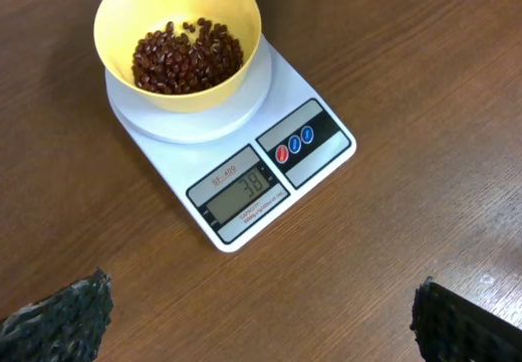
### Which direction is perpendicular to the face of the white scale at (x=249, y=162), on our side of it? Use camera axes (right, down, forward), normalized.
[0.09, -0.21, -0.97]

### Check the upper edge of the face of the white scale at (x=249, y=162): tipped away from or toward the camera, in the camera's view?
away

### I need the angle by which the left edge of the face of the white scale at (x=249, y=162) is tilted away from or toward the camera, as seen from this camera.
3° toward

